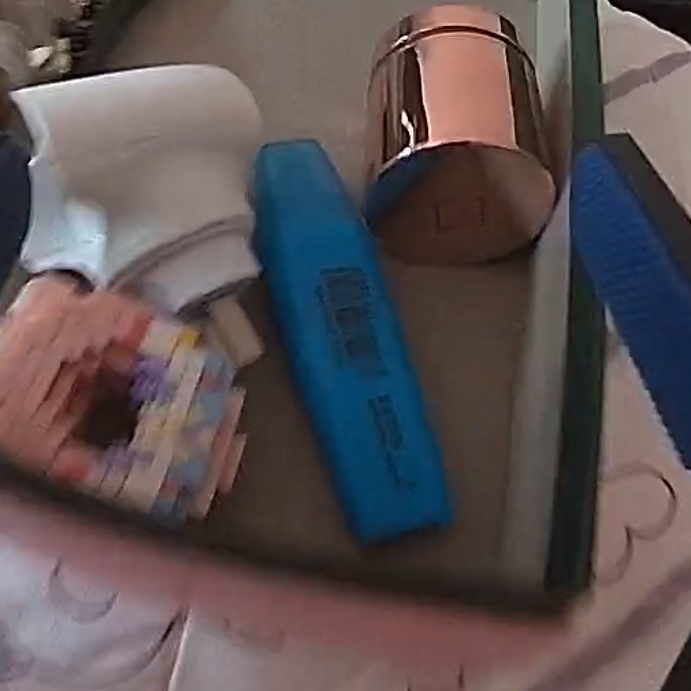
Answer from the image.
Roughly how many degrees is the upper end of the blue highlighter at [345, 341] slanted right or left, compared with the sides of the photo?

Left by 18 degrees.

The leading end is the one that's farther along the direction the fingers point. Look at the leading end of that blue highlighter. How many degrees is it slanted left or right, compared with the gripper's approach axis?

Left by 16 degrees.

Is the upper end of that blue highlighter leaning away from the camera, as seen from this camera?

Yep.

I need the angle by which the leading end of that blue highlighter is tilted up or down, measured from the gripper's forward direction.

Up by 25 degrees.

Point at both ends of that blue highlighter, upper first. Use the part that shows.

[282, 140] and [411, 537]

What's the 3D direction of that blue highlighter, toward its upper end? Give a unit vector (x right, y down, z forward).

[-0.28, -0.89, 0.35]

